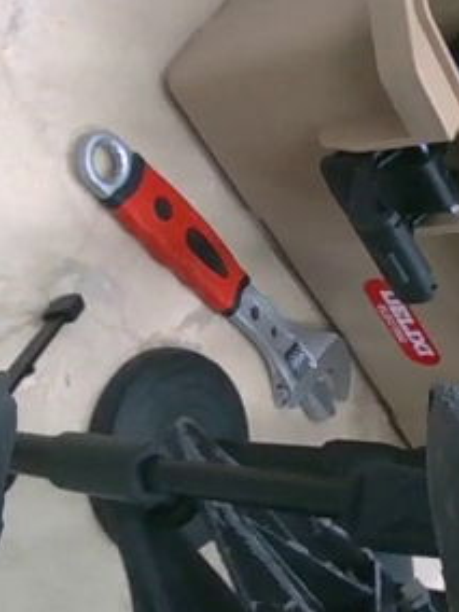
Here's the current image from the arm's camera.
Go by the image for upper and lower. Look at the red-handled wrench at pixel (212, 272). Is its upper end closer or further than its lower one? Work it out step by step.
Ends: upper (81, 140); lower (341, 403)
Axis, lower to upper (right, down, forward): (-0.56, -0.55, -0.62)
Result: closer
